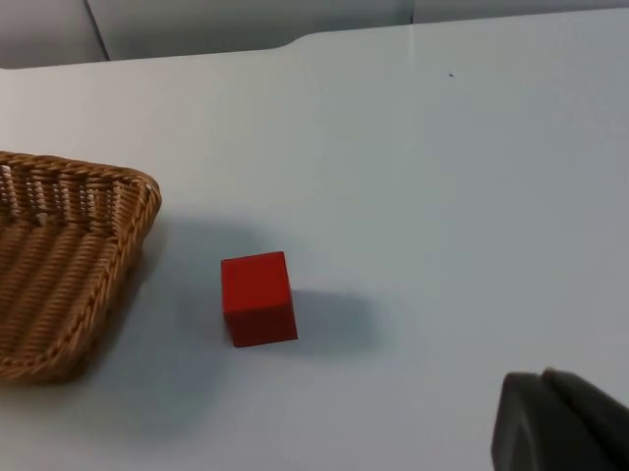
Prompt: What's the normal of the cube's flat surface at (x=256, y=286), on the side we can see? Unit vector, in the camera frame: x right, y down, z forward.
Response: [-0.11, -0.69, -0.72]

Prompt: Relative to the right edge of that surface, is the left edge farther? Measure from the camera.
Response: Yes.

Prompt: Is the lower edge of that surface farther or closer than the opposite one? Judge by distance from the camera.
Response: Closer.

